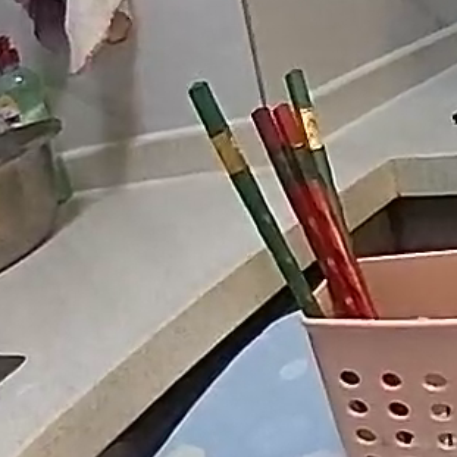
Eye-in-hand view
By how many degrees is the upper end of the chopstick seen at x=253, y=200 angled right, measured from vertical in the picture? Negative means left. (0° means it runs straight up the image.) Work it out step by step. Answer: Ends: upper x=194, y=82; lower x=316, y=317
Result: -27
